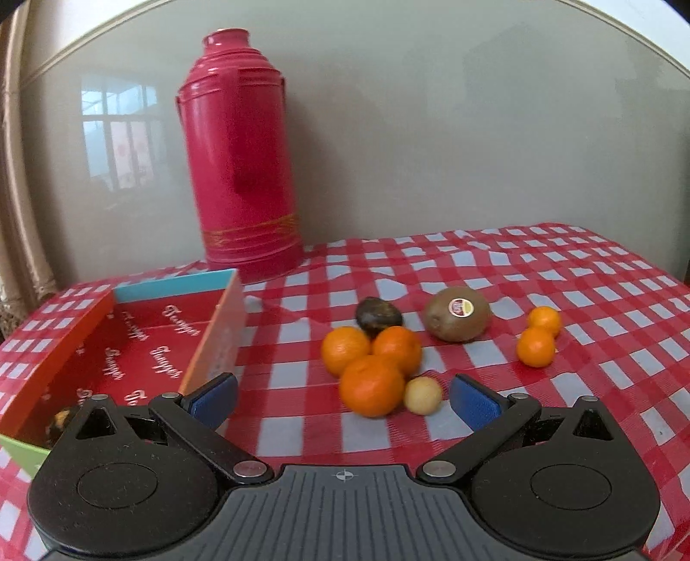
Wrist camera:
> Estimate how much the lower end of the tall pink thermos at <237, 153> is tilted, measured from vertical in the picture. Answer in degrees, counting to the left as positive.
-8
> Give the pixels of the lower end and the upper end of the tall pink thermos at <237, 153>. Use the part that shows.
<259, 279> and <225, 28>
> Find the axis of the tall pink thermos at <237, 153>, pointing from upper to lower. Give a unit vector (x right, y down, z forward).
x=0.08, y=0.90, z=0.43
